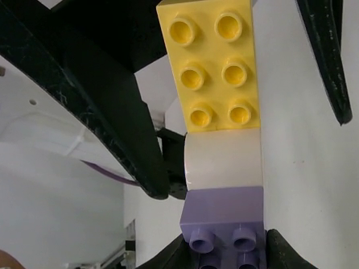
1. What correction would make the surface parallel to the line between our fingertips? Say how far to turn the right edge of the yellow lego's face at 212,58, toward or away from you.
Turn it away from me by 1 deg.
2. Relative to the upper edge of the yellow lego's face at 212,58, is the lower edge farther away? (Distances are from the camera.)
Yep.
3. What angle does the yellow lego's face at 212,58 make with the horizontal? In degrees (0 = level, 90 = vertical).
69 deg.
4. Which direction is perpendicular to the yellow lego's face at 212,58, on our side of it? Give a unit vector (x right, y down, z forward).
x=-0.17, y=0.51, z=-0.84
